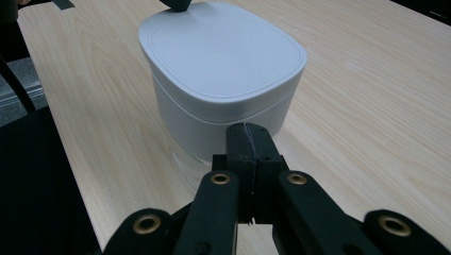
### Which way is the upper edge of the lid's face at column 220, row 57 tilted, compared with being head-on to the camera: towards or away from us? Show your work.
Normal (right, down, forward): (0.06, -0.60, -0.79)
Result: away

